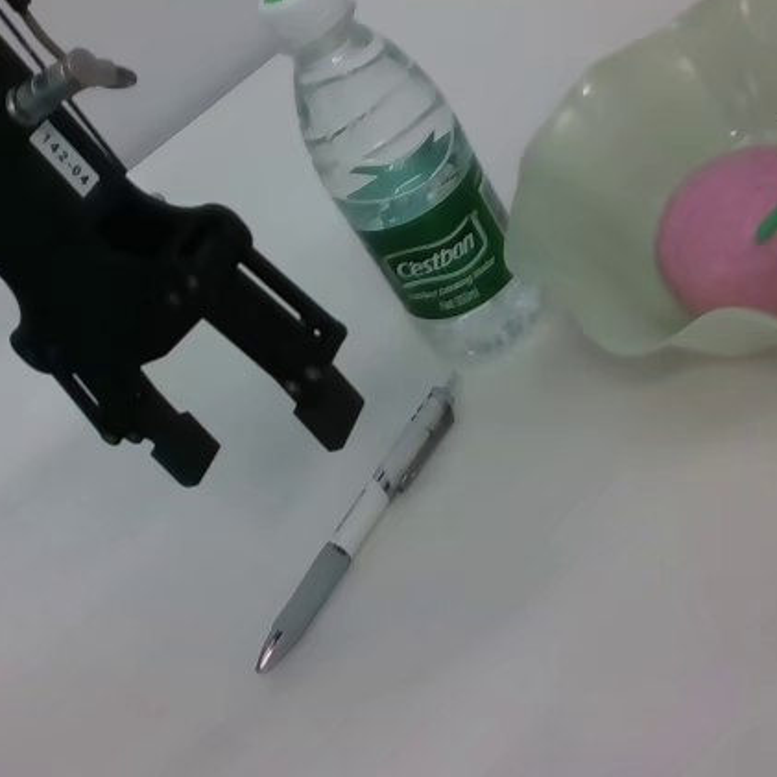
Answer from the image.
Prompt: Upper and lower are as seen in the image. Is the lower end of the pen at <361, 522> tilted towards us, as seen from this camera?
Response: Yes

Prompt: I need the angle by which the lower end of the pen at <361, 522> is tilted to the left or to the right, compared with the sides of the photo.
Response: 35° to the left

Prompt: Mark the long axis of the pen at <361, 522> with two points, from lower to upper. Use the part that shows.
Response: <258, 671> and <460, 379>

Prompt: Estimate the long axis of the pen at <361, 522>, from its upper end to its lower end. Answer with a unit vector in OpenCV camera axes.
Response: [-0.54, 0.75, -0.38]

